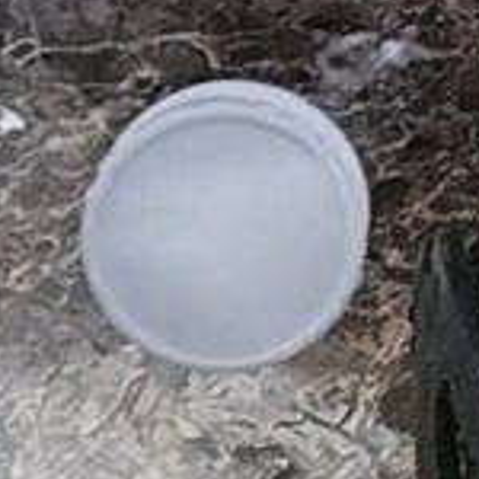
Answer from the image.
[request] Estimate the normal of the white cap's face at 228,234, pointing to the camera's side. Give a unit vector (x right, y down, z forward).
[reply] [-0.11, 0.12, -0.99]
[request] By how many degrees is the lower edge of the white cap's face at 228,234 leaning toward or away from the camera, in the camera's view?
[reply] away by 7 deg
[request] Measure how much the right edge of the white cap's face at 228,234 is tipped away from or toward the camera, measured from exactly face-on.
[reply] toward by 7 deg
